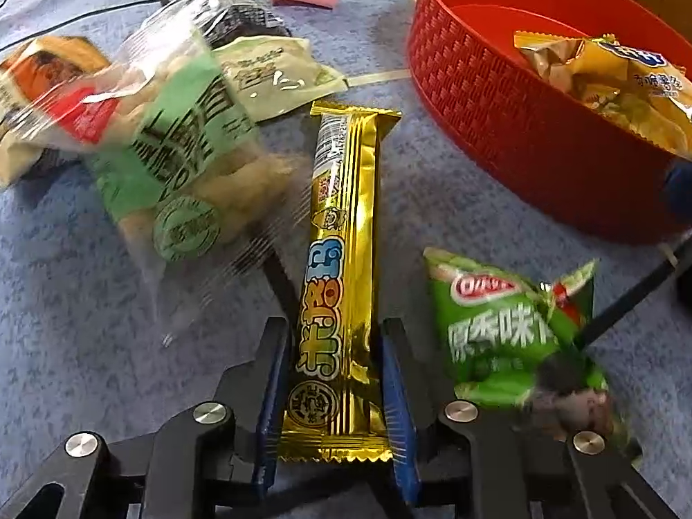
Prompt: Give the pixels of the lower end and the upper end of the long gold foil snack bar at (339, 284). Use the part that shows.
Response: (328, 464) and (349, 103)

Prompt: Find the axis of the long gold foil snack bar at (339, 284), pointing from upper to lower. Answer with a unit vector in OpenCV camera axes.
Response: [-0.05, 0.91, -0.42]

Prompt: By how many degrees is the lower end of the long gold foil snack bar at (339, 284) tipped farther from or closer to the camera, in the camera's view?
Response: 26 degrees closer.

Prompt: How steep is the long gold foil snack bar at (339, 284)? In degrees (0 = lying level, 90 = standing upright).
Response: 7 degrees.

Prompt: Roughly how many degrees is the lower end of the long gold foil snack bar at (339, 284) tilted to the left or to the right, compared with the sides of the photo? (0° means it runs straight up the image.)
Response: 3 degrees left.

